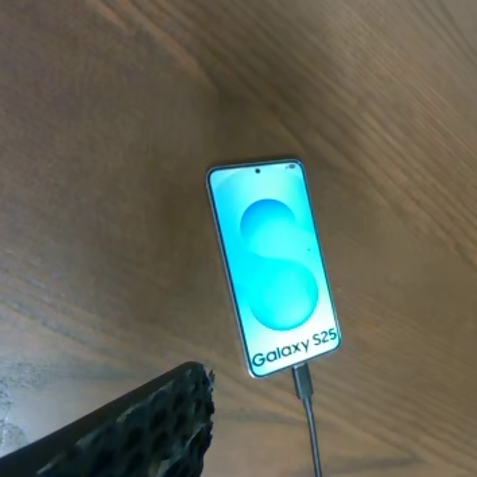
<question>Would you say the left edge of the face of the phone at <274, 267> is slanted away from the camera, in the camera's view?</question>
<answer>No</answer>
